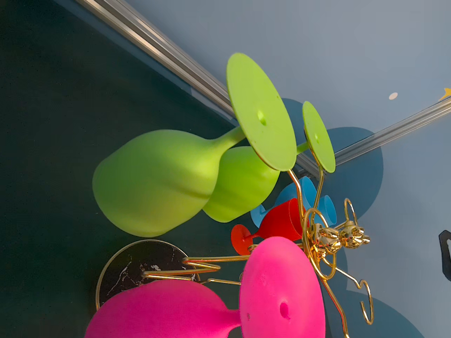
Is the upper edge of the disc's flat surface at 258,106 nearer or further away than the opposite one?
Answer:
further away
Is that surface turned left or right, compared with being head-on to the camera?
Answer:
right
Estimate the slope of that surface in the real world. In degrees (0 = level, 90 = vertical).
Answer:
0°
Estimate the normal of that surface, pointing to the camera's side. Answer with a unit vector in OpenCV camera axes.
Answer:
(0.68, -0.40, -0.61)
